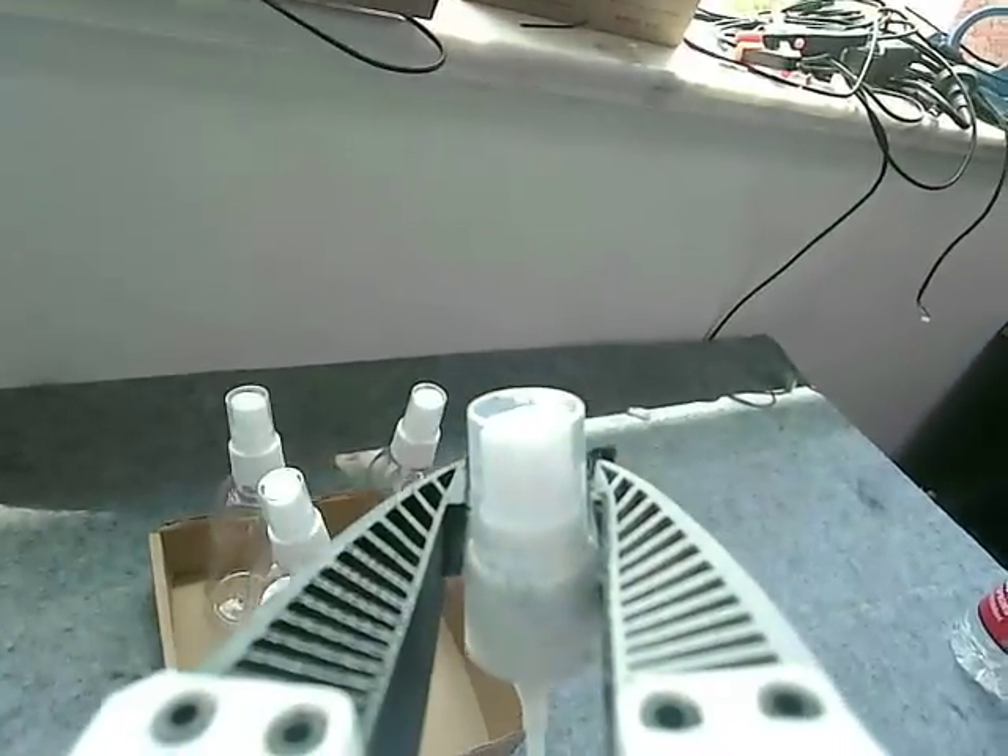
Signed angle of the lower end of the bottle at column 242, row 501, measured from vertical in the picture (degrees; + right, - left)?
-9

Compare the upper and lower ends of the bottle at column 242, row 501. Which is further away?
The lower end

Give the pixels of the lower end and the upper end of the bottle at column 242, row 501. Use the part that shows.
column 223, row 624 and column 260, row 386

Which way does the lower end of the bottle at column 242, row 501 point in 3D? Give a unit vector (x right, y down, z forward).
x=-0.30, y=0.78, z=0.54

